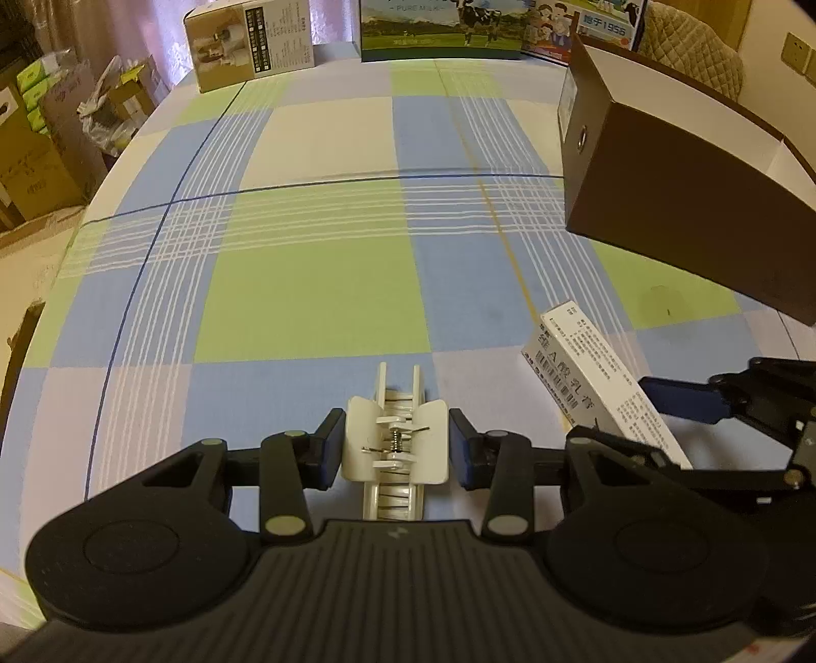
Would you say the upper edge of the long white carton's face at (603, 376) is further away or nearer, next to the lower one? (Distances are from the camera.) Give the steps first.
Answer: Normal (right, down, forward): [-0.04, -0.52, -0.85]
Result: further away
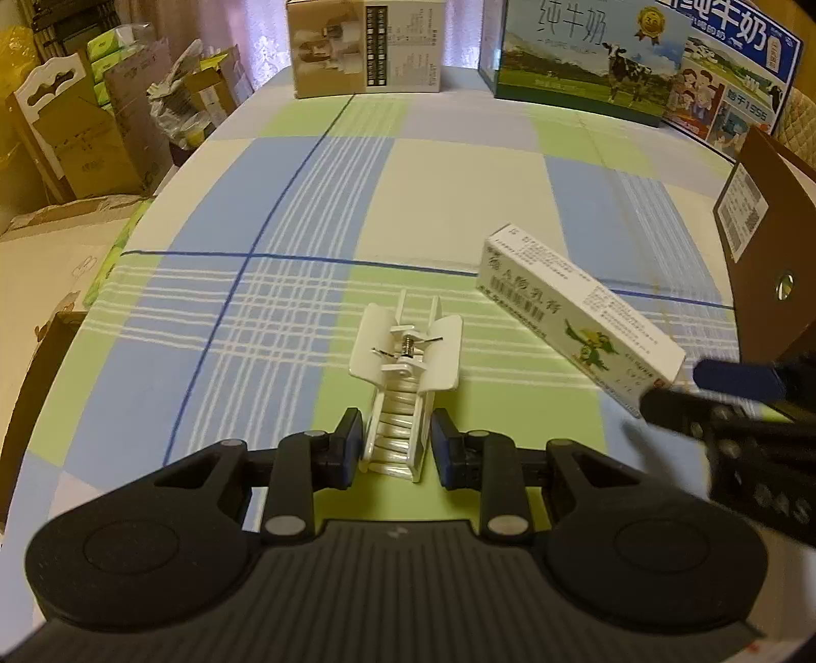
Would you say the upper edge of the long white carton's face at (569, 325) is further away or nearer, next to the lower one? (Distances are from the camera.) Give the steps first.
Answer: Normal (right, down, forward): [-0.74, 0.52, -0.42]
Result: nearer
